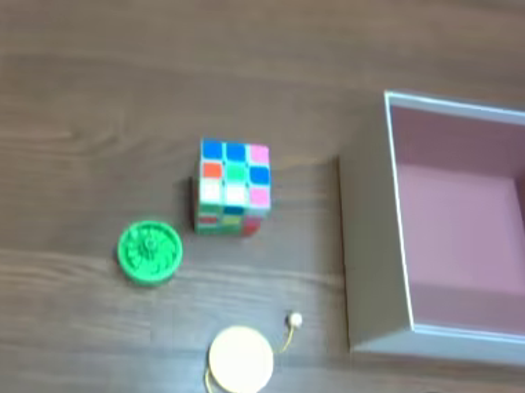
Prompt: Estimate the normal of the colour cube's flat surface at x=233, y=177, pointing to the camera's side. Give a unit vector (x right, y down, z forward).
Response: (0.26, -0.44, -0.86)

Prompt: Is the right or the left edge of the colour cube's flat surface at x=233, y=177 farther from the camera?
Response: The right edge.

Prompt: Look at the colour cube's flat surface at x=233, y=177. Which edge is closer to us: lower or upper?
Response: The lower edge.

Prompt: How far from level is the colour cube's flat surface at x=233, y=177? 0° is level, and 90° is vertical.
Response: 2°.

